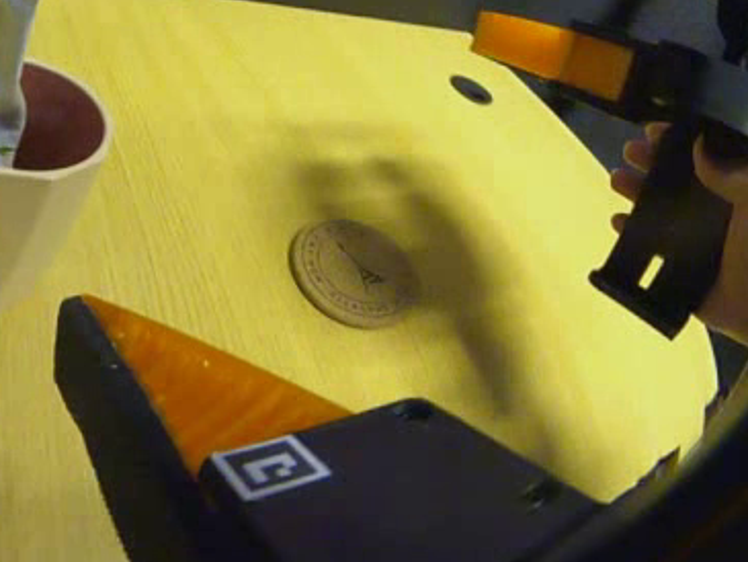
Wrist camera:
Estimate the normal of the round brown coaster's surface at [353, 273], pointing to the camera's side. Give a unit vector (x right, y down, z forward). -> [0.55, -0.56, -0.62]
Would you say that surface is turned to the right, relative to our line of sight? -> yes
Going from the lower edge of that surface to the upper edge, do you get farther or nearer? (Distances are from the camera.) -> farther
